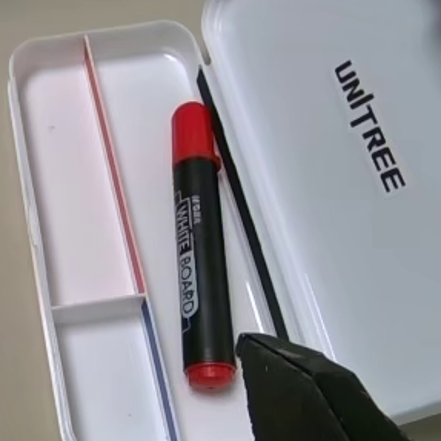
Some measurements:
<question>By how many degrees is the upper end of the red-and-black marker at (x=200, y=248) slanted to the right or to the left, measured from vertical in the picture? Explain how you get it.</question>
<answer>Ends: upper (x=189, y=102); lower (x=211, y=389)
Result: 5° left</answer>
